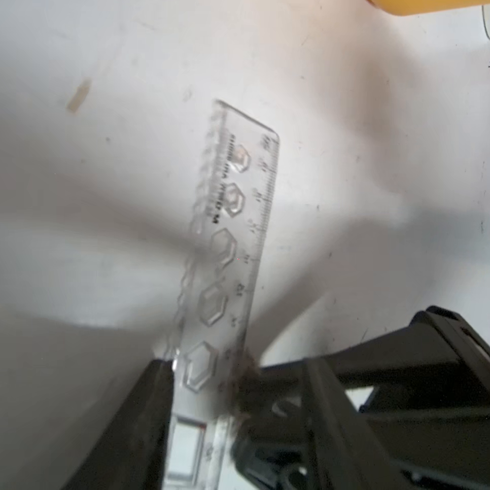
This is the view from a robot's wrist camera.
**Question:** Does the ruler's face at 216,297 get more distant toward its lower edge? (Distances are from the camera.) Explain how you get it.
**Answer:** Normal (right, down, forward): [0.71, 0.21, -0.67]
Result: Yes.

